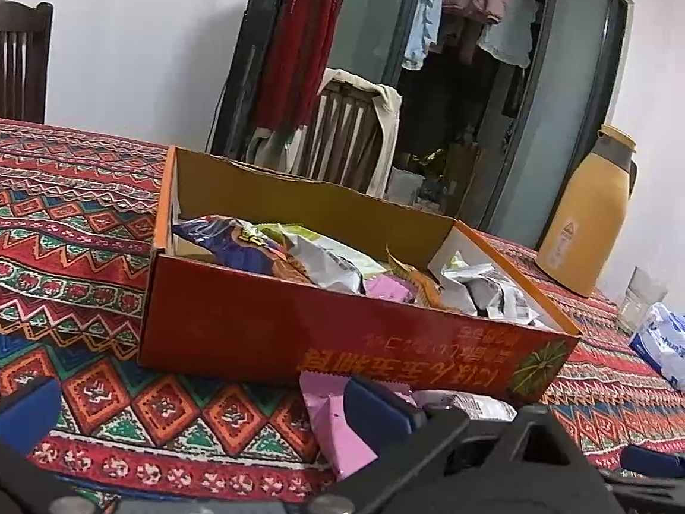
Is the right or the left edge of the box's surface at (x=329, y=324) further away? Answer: the right edge
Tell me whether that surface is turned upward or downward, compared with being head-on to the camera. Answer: downward
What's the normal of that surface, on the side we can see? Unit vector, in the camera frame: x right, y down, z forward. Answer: x=0.27, y=0.50, z=-0.82
